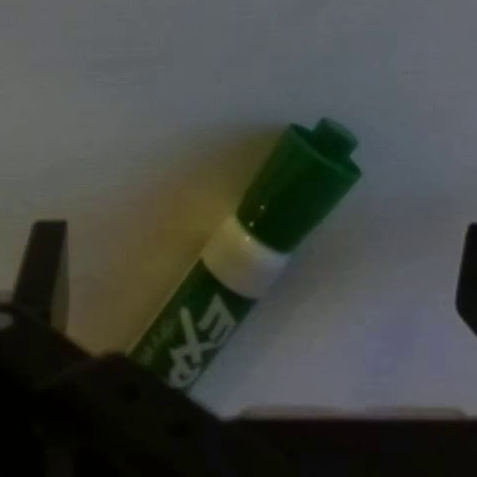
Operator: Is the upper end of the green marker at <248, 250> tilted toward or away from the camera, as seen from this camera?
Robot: Toward.
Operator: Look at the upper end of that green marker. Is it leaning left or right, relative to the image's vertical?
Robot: Right.
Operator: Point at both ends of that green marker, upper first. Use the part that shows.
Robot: <343, 127> and <152, 375>
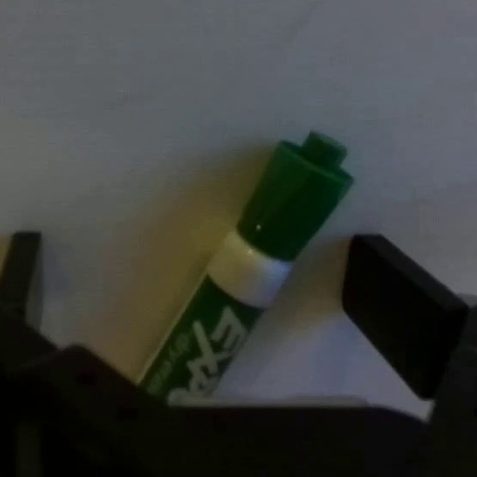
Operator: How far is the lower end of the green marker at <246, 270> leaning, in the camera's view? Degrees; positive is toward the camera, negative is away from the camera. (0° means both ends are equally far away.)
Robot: -22
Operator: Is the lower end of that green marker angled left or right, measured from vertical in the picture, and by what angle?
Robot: 31 degrees left.
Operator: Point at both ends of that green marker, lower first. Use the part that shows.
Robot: <165, 404> and <328, 136>
